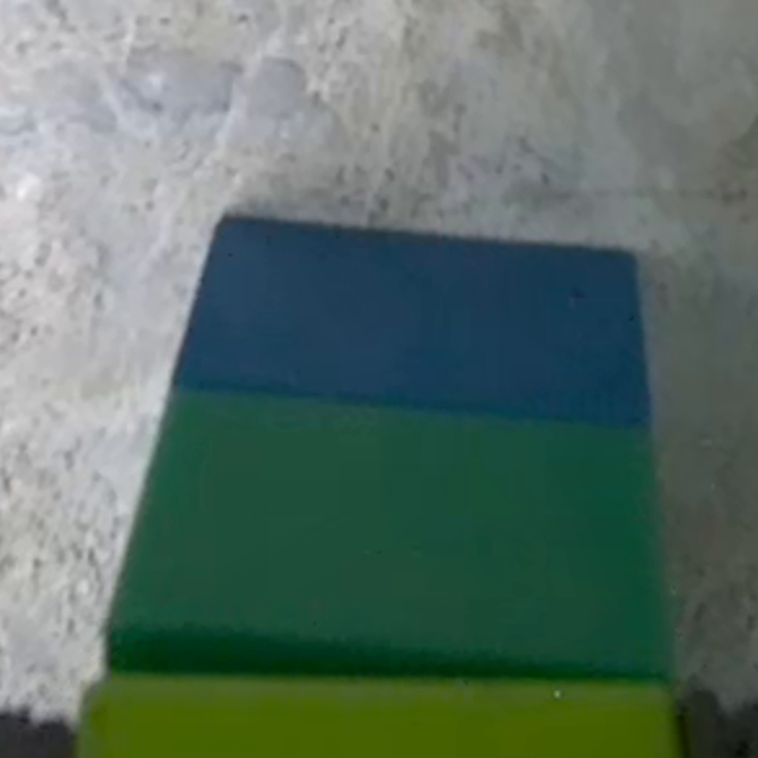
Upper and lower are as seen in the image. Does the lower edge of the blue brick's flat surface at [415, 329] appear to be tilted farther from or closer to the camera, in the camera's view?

Closer to the camera

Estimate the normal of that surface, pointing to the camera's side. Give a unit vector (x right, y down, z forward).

x=0.05, y=-0.78, z=-0.62

